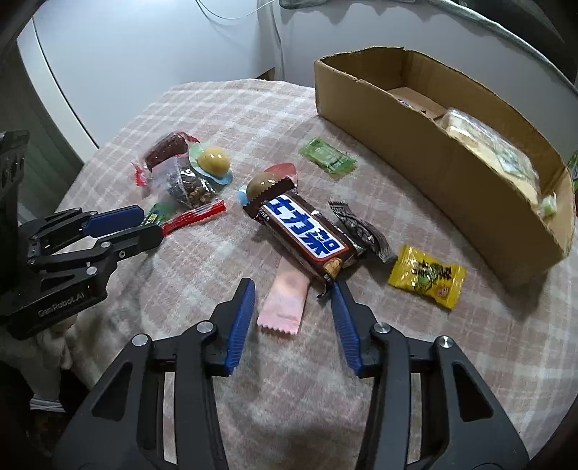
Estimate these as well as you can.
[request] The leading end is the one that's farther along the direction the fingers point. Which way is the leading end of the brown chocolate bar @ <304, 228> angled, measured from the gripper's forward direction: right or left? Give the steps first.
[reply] Ends: upper <262, 186>; lower <345, 271>
Axis, lower to upper (right, down, forward): [-0.60, -0.65, 0.46]
Fingers: [0.00, -0.28, 0.96]
Result: left
